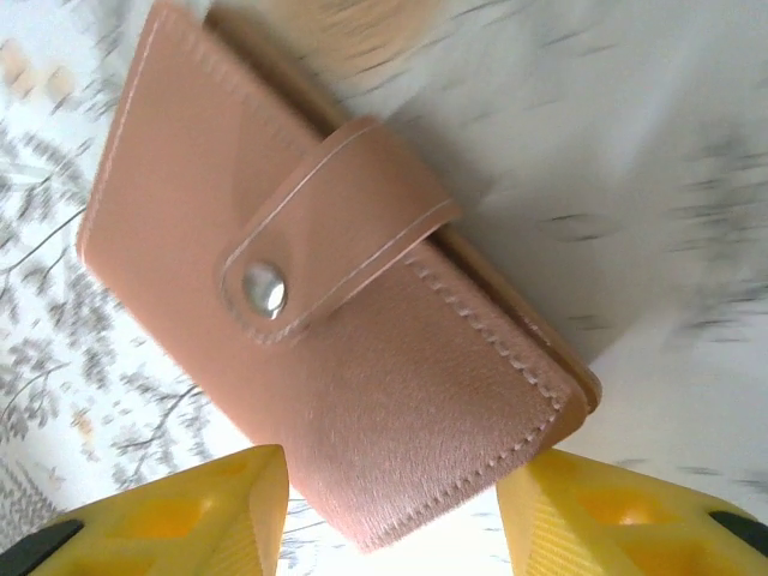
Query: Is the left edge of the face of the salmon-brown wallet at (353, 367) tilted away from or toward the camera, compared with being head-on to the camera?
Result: away
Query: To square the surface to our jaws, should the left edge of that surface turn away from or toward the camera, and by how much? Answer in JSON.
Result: {"turn": "toward", "degrees": 26}
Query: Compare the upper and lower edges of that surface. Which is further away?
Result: the lower edge
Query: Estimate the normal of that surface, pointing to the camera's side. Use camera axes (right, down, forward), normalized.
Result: x=-0.45, y=0.29, z=-0.85
